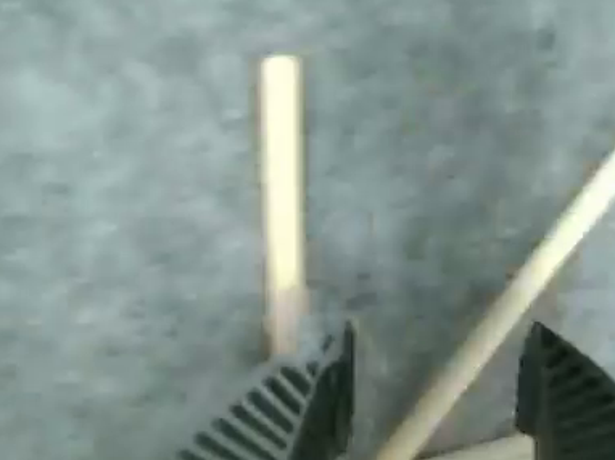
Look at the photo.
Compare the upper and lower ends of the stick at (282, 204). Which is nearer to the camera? Upper.
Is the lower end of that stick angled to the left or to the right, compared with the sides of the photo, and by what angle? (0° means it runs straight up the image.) Right by 1 degree.
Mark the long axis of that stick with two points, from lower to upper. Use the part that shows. (285, 354) and (280, 55)
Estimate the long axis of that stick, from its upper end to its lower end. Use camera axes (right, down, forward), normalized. (0.00, 0.87, 0.49)
